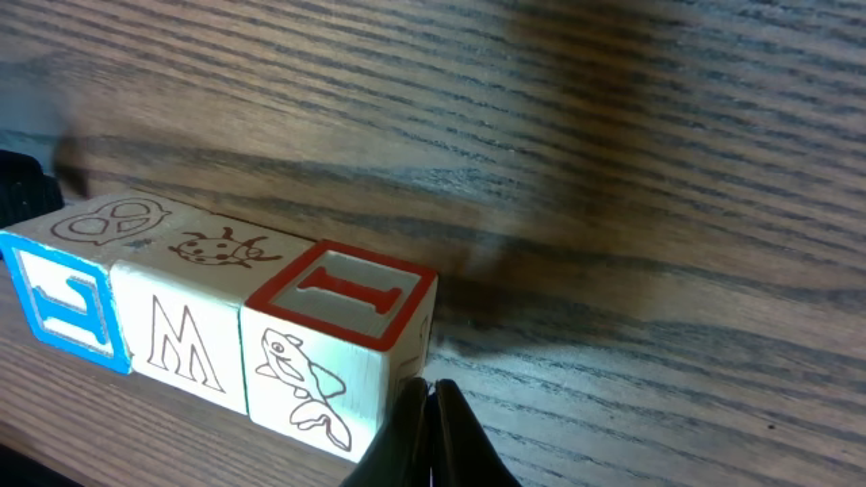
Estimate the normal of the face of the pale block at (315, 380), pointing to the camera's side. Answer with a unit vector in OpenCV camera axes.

(-0.27, 0.37, -0.89)

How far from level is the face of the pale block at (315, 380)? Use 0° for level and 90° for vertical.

3 degrees

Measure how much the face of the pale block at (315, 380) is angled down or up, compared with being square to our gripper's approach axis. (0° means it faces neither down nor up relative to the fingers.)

2 degrees up

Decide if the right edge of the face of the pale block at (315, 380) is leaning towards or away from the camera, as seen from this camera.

towards the camera

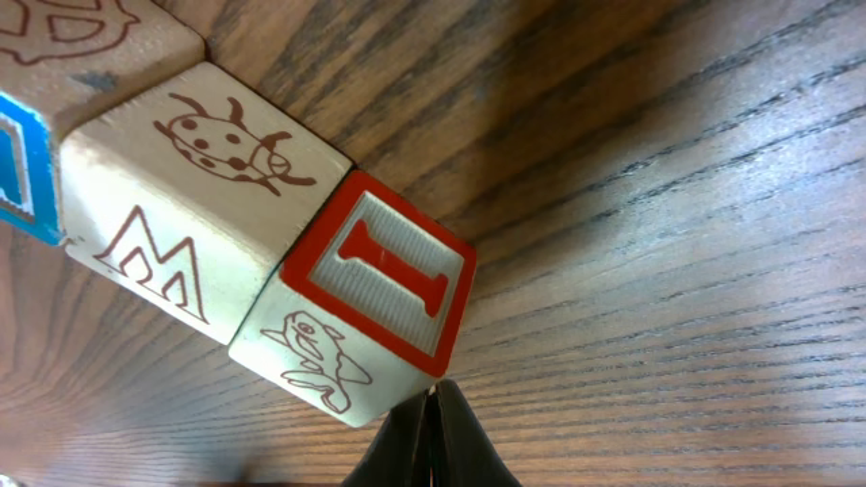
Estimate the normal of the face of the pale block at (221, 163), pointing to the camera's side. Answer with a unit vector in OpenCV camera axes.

(0.53, -0.44, -0.73)

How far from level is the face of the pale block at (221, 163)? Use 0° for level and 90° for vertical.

83 degrees

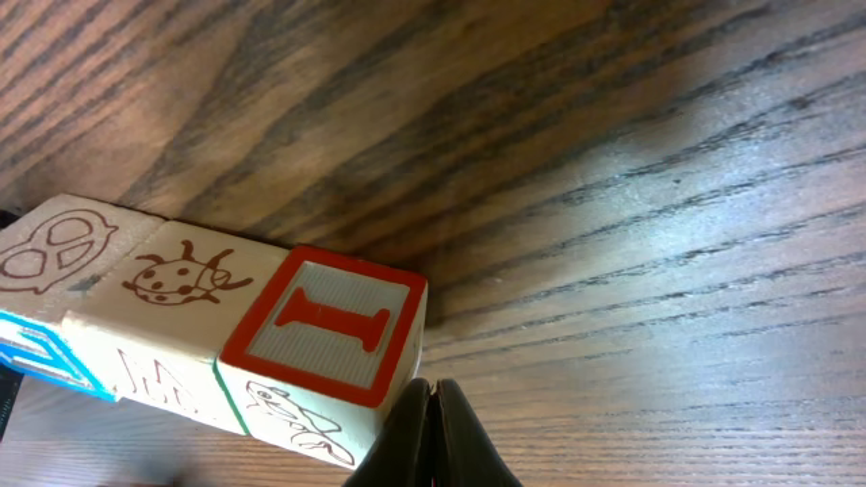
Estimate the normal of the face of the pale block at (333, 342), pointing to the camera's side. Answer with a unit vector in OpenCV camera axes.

(0.08, -0.68, -0.73)

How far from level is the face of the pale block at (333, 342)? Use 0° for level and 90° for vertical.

86 degrees

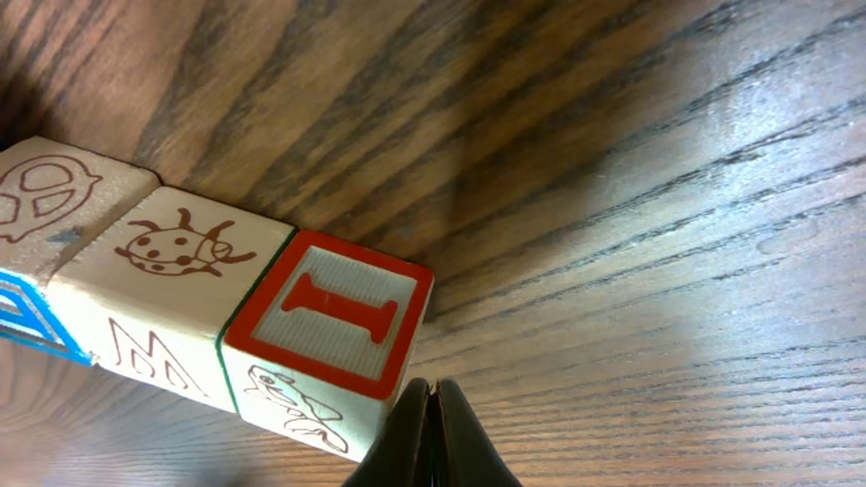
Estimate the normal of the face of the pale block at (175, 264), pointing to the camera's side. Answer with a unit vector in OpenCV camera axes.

(0.20, -0.65, -0.74)

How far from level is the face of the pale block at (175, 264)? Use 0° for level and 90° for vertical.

87 degrees

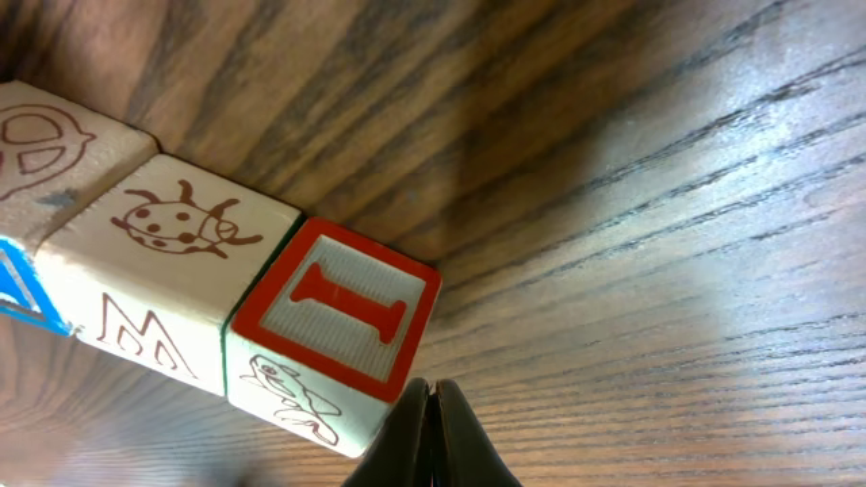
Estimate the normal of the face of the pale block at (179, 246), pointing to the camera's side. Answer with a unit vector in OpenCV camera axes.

(0.32, -0.57, -0.76)

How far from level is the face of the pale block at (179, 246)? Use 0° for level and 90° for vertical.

85 degrees

